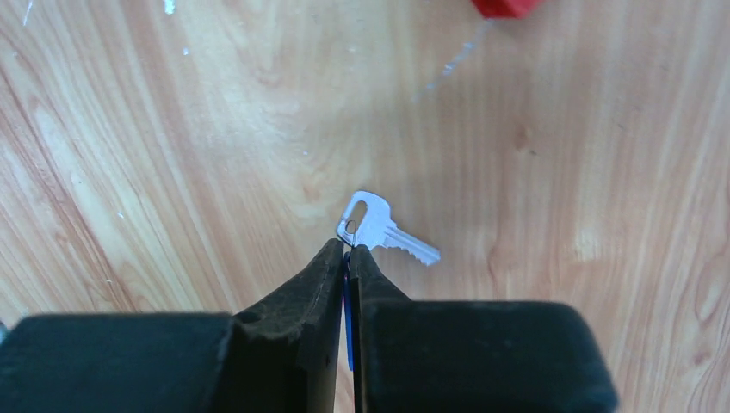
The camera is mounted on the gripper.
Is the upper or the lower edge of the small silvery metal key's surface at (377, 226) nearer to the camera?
The upper edge.
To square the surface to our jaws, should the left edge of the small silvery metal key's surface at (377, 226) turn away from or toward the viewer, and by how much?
Turn it 2 degrees away from the viewer.
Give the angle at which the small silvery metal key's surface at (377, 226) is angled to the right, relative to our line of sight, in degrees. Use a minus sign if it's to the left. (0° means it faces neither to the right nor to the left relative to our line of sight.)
4
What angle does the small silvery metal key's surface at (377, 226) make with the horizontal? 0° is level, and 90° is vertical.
0 degrees.
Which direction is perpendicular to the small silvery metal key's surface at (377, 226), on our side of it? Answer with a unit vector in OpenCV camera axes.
x=0.03, y=0.44, z=-0.90
